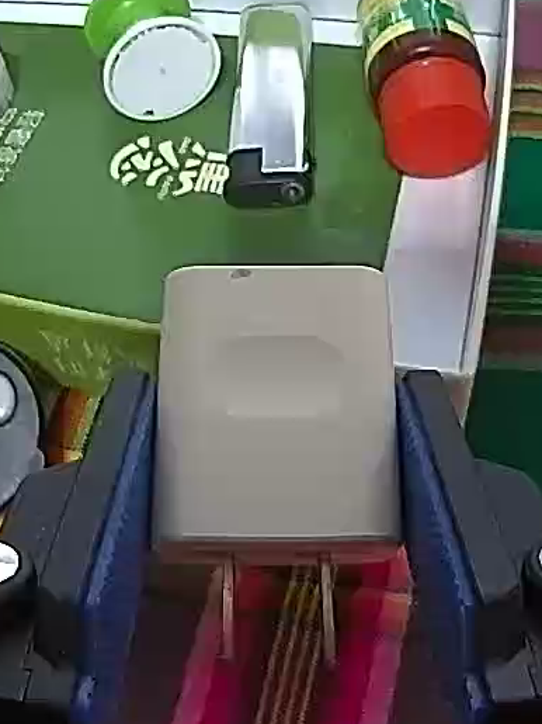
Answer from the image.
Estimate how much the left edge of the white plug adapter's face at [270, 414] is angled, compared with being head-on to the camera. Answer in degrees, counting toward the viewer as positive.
-3

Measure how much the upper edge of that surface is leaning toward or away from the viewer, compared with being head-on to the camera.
17 degrees away.

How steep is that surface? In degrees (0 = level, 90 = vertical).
12 degrees.

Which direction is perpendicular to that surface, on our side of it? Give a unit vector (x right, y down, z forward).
x=-0.05, y=-0.34, z=-0.94

